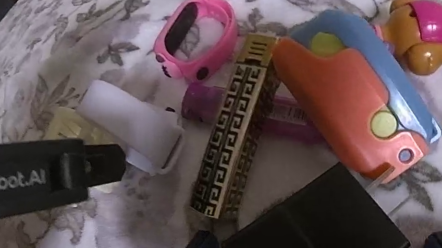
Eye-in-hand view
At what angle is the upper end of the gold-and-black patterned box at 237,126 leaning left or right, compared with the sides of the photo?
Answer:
Right by 16°
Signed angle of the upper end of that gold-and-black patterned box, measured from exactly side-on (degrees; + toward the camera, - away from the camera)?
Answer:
-9
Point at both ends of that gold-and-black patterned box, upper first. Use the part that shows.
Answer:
267,34 and 213,219
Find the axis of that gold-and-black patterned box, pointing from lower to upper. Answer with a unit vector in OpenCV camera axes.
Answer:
[0.28, -0.95, 0.13]
